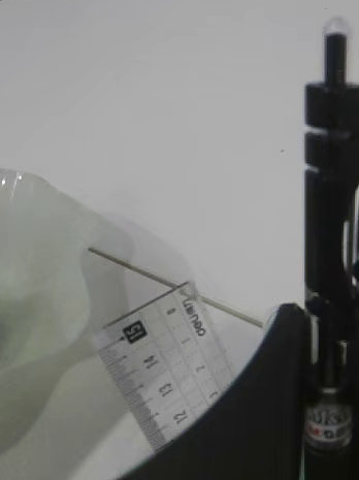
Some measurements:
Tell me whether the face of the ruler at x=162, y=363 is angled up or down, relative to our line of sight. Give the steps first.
Normal (right, down, forward): [0.34, 0.13, -0.93]
Result: Down.
